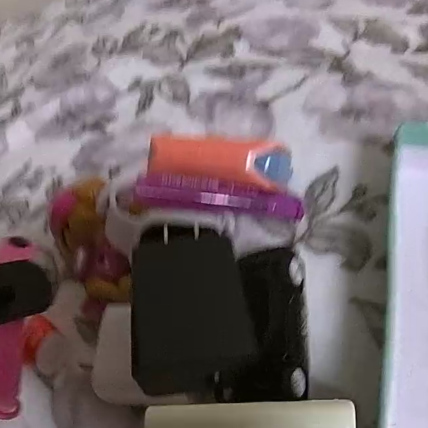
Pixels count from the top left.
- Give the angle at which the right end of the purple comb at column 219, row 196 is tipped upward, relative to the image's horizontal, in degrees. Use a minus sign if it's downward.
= -7
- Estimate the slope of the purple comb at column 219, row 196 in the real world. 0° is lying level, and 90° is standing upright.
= 23 degrees.
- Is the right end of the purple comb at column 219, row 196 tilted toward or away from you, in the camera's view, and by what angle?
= 7 degrees away from me.
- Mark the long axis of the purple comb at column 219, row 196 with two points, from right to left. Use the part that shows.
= column 304, row 208 and column 134, row 187
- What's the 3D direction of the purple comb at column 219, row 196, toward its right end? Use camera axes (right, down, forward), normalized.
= (0.99, 0.12, 0.11)
